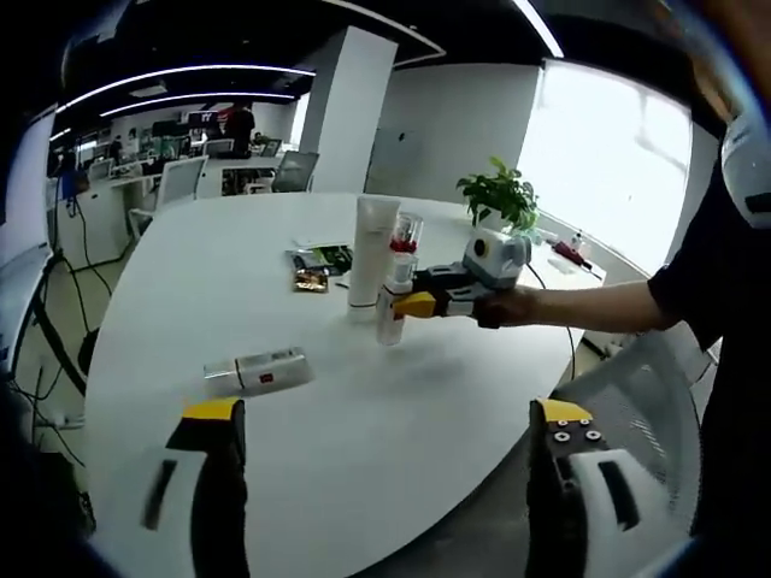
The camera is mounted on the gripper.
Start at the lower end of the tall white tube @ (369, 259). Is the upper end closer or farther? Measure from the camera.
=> closer
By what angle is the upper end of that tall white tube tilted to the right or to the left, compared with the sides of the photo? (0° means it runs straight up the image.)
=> 9 degrees to the right
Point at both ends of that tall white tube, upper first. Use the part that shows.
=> (379, 197) and (360, 321)
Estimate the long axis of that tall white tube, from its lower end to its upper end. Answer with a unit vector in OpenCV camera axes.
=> (0.17, -0.86, -0.48)
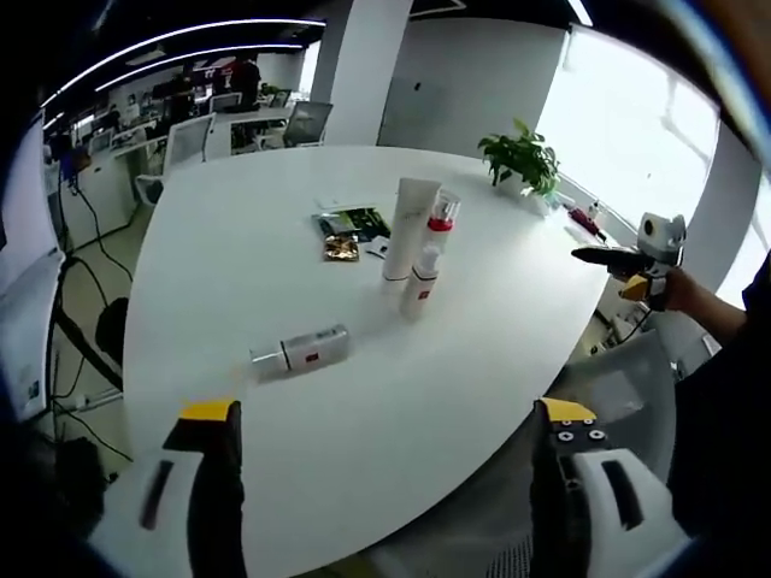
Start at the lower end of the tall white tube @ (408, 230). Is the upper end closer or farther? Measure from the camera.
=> closer
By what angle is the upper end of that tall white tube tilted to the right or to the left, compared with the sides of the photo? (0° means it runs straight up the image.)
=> 15 degrees to the right
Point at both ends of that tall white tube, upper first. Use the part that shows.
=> (422, 177) and (393, 282)
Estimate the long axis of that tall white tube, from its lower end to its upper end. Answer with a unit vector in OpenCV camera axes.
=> (0.18, -0.73, -0.66)
